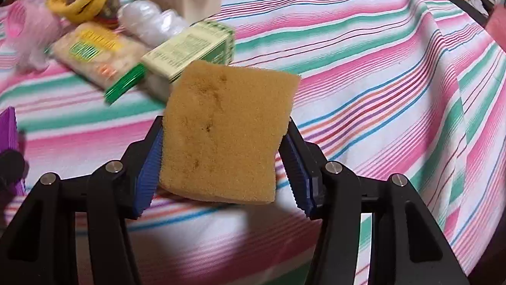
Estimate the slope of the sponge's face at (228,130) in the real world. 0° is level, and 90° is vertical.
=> 16°.
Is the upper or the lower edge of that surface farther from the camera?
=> The upper edge.
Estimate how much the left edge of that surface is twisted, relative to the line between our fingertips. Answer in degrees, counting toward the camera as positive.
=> -9
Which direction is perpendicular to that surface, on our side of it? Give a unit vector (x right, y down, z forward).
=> [-0.05, -0.29, -0.96]
